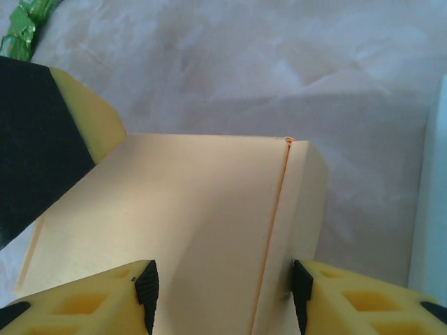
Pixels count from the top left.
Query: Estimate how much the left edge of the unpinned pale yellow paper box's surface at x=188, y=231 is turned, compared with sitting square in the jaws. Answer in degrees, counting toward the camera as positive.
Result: -26
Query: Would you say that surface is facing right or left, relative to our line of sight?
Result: left
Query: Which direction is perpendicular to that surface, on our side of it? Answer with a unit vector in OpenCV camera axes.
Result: [-0.43, -0.25, -0.86]
